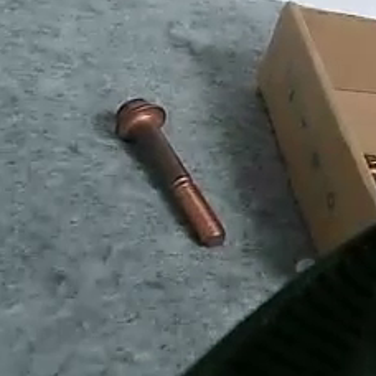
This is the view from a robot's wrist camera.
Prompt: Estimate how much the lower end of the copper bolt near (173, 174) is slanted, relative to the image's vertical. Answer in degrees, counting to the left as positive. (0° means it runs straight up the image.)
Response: -33

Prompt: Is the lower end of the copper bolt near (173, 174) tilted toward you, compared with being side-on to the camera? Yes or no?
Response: Yes.

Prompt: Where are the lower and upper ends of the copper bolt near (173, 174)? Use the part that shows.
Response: (218, 245) and (126, 102)

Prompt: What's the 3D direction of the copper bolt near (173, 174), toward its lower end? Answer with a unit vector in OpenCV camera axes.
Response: (0.43, 0.71, -0.56)

